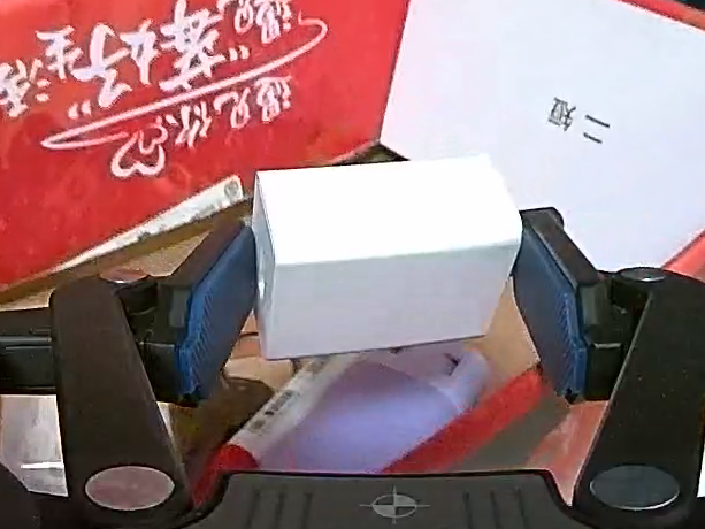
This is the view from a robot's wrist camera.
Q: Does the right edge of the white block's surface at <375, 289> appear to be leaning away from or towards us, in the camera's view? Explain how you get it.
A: Normal (right, down, forward): [0.15, 0.70, -0.70]
Result: Away.
